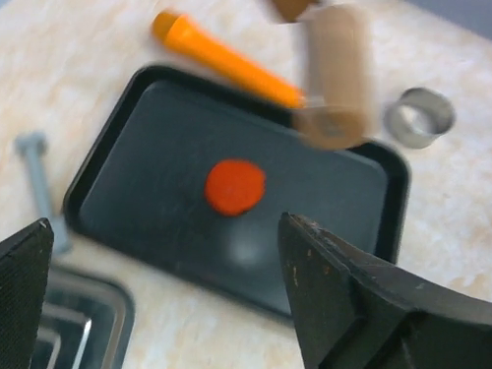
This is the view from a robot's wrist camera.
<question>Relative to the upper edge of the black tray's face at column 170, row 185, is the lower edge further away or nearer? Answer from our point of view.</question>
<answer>nearer</answer>
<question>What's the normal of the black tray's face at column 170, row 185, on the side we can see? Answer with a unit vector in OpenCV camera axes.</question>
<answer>(0.21, -0.41, -0.89)</answer>
